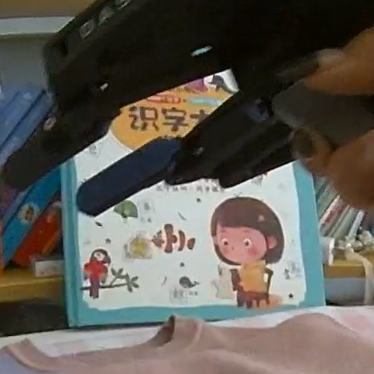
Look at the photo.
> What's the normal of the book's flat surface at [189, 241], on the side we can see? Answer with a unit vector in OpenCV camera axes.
(0.27, -0.32, -0.91)
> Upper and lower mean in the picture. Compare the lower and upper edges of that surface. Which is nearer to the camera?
The lower edge
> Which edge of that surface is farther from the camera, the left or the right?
The right edge
